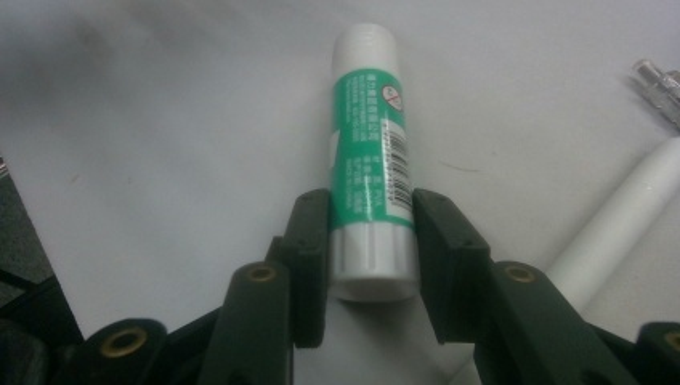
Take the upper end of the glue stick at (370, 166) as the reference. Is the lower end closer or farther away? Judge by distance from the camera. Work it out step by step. Ends: lower (374, 300); upper (366, 24)
Axis, upper to lower (right, down, forward): [-0.02, 0.88, -0.48]
Result: Closer
